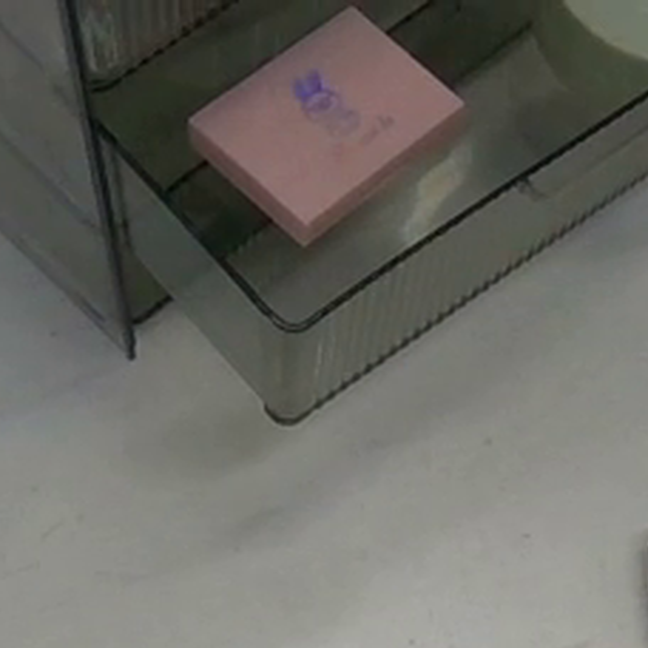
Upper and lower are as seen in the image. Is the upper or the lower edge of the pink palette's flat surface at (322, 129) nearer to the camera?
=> Lower
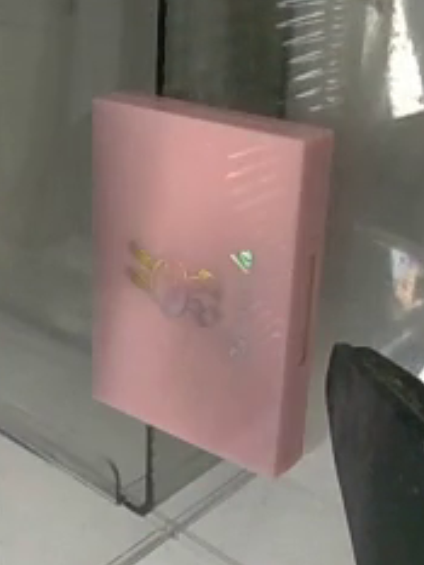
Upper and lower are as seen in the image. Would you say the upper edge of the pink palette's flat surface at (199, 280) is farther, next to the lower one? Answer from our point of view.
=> Nope
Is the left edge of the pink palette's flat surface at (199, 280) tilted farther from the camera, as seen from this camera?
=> Yep
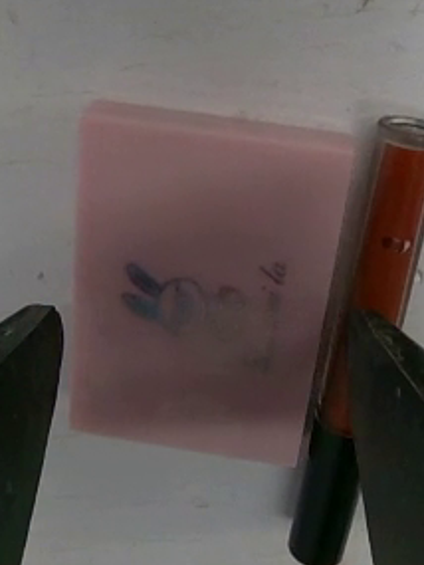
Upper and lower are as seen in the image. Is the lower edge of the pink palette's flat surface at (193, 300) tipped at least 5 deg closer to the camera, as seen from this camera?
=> Nope
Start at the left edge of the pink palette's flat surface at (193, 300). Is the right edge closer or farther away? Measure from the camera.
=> Closer
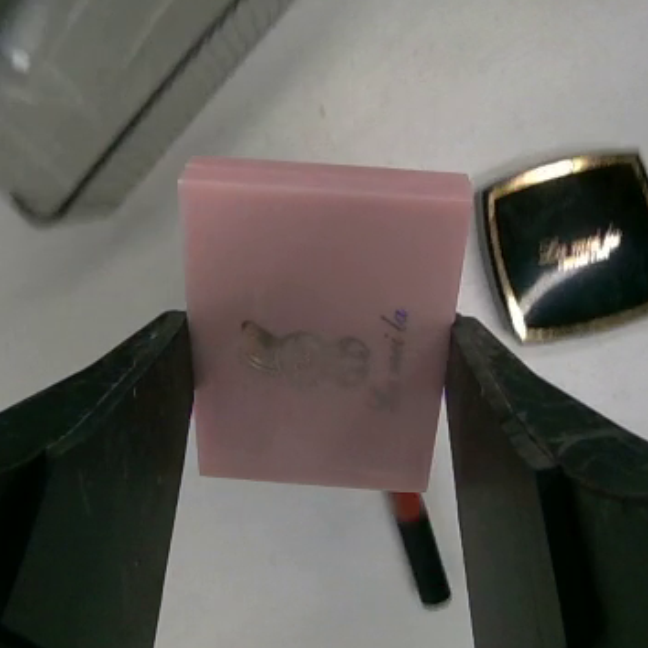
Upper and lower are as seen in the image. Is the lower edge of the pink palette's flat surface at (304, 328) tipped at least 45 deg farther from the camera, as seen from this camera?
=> Nope
